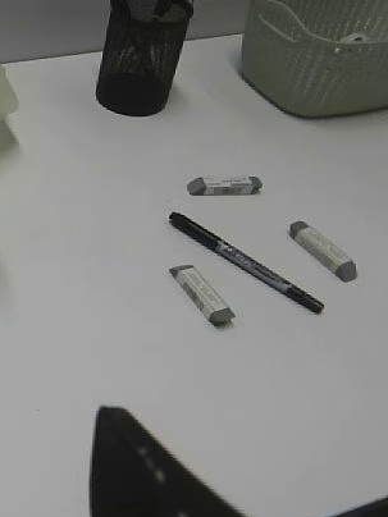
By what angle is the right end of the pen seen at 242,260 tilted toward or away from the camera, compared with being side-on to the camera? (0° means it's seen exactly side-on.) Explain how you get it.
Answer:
Ends: right 322,309; left 169,215
Axis, left to right (right, down, forward): x=0.80, y=0.55, z=-0.26
Result: toward by 12°
